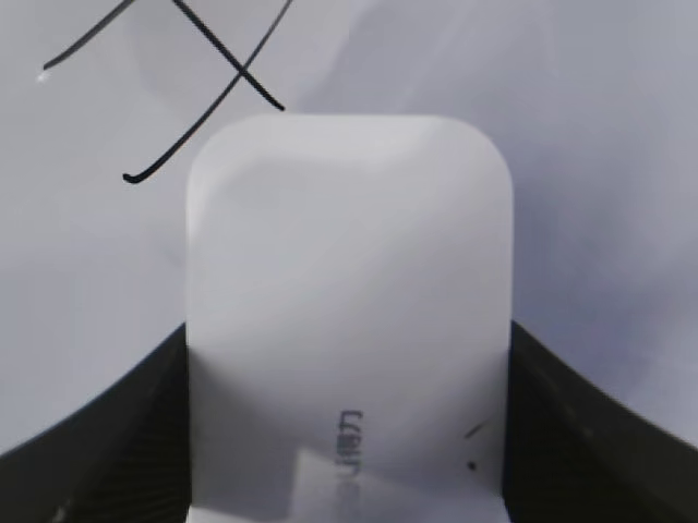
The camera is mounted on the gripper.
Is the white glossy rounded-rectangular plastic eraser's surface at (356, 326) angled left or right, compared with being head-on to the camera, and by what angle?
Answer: 0°.
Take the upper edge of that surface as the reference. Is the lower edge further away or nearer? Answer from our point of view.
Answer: Further away.
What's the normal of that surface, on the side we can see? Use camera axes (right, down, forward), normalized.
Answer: (-0.01, 0.08, -1.00)
